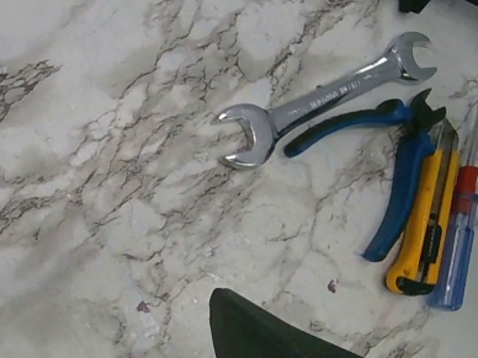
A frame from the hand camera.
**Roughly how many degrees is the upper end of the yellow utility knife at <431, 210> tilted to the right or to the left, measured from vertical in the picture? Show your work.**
Ends: upper <454, 120>; lower <410, 295>
Result: right by 14°

